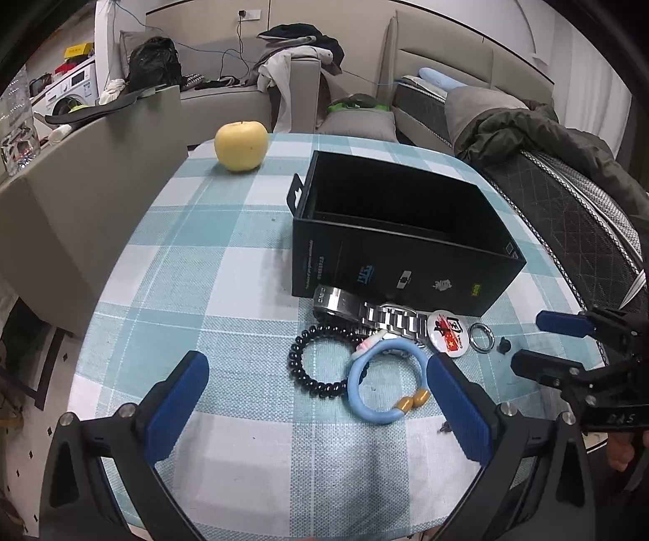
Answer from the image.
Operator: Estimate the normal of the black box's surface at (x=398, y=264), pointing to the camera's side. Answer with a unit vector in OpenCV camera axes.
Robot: x=-0.04, y=0.72, z=-0.70
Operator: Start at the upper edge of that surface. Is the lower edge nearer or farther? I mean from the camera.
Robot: farther
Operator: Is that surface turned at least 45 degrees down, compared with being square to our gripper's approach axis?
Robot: no
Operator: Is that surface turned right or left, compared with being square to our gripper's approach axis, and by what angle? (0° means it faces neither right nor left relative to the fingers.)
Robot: 5 degrees left
